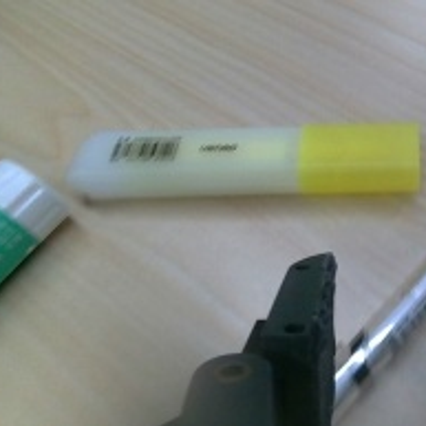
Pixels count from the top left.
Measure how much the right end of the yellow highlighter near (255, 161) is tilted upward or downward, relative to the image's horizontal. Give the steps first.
Ends: right (420, 156); left (65, 167)
Result: Up by 2°
